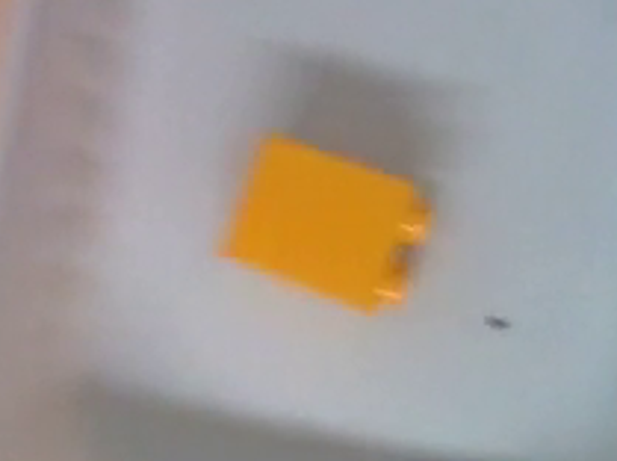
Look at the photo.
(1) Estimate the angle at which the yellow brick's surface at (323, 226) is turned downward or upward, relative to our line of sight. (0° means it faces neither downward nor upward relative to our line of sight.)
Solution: 2 degrees up
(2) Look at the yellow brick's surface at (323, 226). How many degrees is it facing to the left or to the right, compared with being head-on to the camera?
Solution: 6 degrees left
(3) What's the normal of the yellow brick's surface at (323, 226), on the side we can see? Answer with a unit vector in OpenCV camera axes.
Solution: x=-0.11, y=-0.03, z=-0.99
